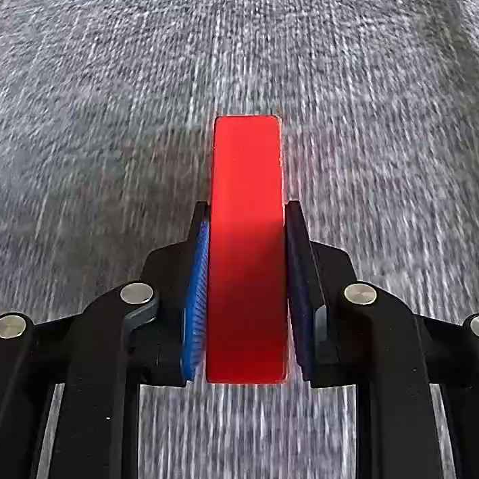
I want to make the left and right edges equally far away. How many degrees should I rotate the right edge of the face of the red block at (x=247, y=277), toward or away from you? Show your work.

Normal (right, down, forward): x=-0.06, y=-0.28, z=-0.96
Result: turn it 2° away from me

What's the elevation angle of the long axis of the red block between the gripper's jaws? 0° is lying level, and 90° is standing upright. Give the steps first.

Ends: lower (x=250, y=383); upper (x=243, y=116)
Axis, upper to lower (right, down, forward): x=0.02, y=0.96, z=-0.28
Up: x=-0.20, y=-0.28, z=-0.94
Result: 0°

